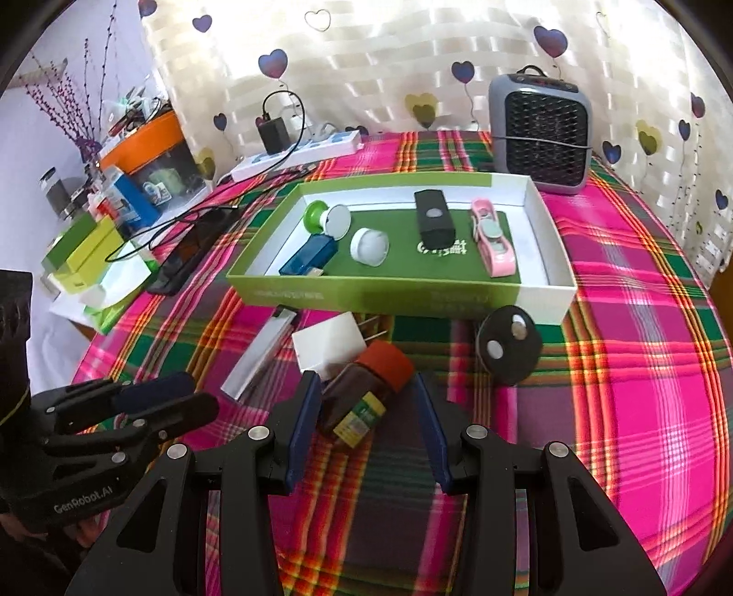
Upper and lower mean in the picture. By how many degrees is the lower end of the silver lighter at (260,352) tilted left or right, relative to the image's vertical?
Left by 36 degrees
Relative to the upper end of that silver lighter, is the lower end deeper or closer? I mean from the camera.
Closer
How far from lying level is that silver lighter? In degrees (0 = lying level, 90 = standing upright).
1 degree
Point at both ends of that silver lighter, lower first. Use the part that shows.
(229,397) and (293,308)
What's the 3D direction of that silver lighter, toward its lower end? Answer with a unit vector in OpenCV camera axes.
(-0.47, 0.73, -0.51)
